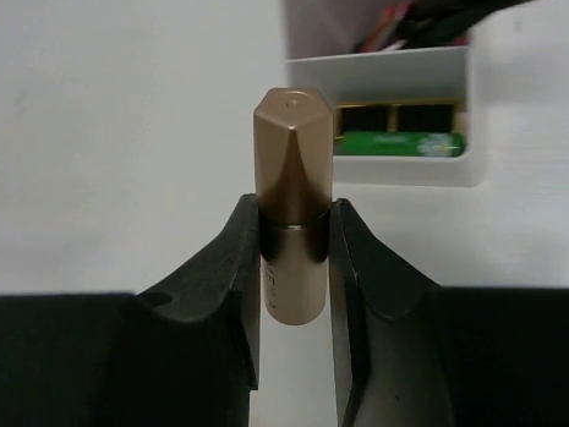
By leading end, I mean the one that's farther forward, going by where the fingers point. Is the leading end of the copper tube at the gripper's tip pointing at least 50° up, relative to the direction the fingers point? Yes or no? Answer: Yes
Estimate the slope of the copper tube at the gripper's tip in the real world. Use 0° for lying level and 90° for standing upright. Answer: 44°
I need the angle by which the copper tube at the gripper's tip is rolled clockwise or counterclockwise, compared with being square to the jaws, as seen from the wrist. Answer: 1° counterclockwise
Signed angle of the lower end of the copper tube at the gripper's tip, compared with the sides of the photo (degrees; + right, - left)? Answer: 2
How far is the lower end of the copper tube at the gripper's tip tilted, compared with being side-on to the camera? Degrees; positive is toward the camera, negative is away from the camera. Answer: -42
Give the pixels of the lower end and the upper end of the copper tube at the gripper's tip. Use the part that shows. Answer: (297, 325) and (290, 88)
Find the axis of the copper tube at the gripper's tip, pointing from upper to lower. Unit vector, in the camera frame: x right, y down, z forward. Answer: (0.04, 0.77, 0.64)
